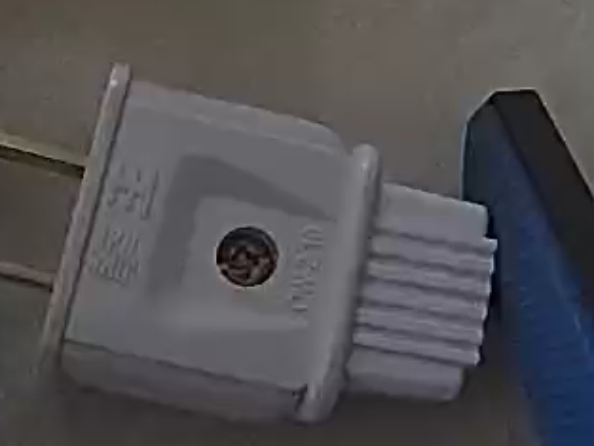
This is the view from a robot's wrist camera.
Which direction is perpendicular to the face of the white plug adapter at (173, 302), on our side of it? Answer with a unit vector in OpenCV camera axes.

(0.16, -0.13, -0.98)

